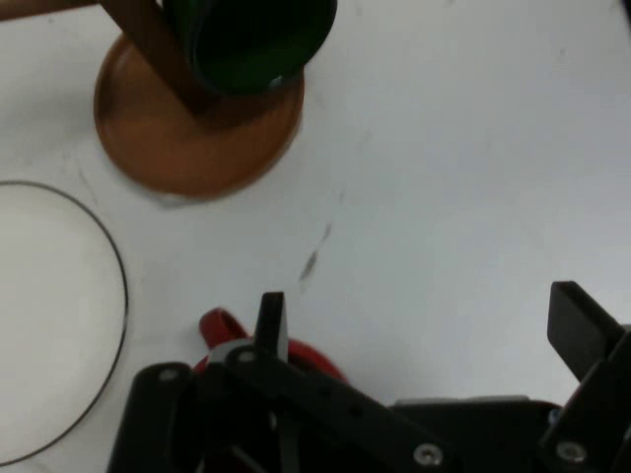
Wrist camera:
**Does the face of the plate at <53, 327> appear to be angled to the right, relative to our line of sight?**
no

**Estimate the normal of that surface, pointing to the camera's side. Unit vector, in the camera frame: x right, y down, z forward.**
[-0.11, -0.23, -0.97]

